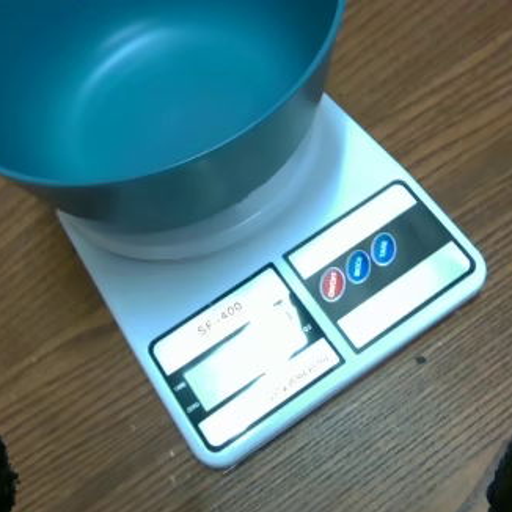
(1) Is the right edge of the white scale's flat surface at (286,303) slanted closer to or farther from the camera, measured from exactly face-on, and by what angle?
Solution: 2° closer
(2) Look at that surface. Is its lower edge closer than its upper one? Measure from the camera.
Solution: yes
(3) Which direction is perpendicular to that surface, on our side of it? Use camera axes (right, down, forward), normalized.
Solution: x=-0.10, y=-0.38, z=-0.92
